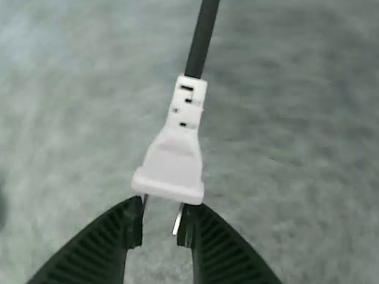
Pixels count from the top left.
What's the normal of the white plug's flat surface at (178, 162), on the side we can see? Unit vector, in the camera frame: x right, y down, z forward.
x=-0.10, y=0.16, z=-0.98

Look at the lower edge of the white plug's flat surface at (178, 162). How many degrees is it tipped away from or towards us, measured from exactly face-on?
away by 13°

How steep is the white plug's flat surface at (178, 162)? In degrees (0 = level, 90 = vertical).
9°

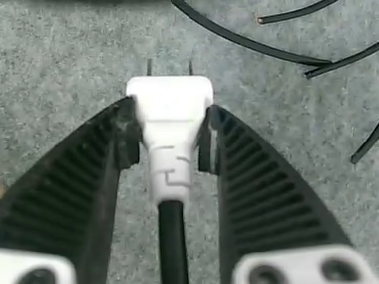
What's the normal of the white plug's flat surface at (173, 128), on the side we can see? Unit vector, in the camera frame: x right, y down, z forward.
x=-0.07, y=-0.34, z=-0.94

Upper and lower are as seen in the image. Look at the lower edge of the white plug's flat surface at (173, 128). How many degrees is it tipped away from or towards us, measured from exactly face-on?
towards by 22°

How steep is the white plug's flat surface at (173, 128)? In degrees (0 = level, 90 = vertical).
46°

